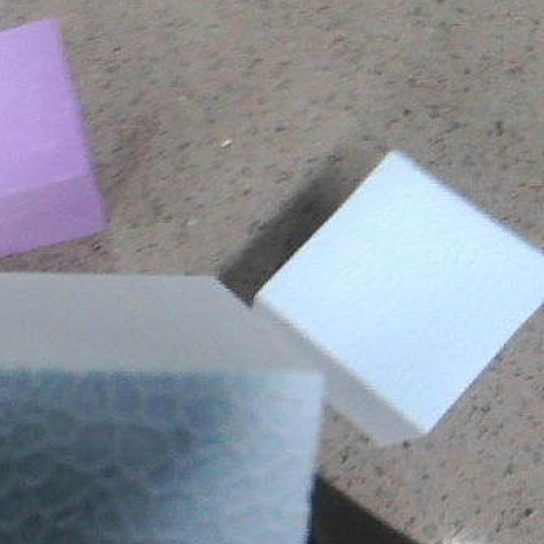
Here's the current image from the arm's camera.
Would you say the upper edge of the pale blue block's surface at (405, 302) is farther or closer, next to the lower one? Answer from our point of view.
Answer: Farther
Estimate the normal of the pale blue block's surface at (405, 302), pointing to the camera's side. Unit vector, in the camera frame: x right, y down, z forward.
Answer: (0.08, -0.29, -0.95)
